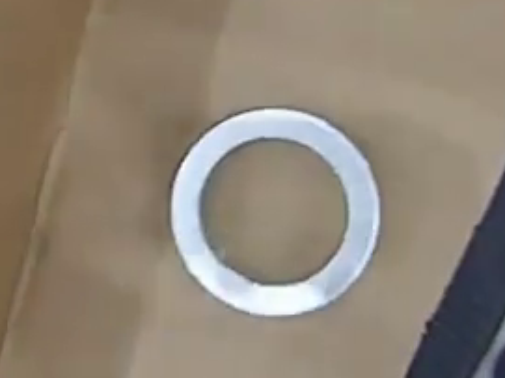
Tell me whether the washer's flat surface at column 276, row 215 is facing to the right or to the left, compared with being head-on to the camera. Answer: to the left
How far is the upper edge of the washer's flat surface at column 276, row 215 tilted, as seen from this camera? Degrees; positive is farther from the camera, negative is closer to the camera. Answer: -2
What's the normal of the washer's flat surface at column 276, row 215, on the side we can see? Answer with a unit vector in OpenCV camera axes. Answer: (-0.18, 0.00, -0.98)
